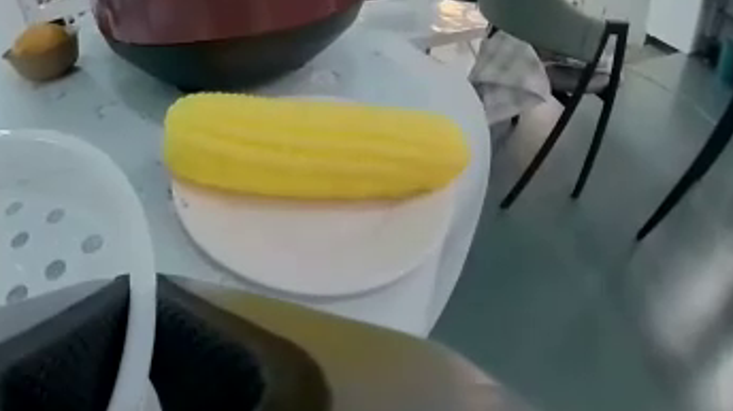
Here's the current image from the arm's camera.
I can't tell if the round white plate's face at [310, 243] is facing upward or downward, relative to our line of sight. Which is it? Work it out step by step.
Normal (right, down, forward): x=0.21, y=-0.64, z=-0.74
Result: Up.
